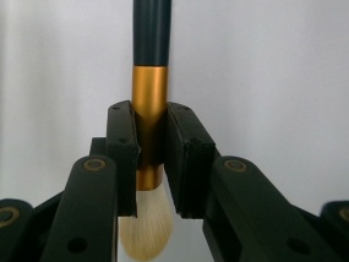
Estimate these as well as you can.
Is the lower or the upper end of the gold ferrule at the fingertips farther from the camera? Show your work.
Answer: Ends: upper (x=151, y=66); lower (x=151, y=190)
Axis, lower to upper (right, down, forward): [0.03, -0.91, -0.42]
Result: Lower.
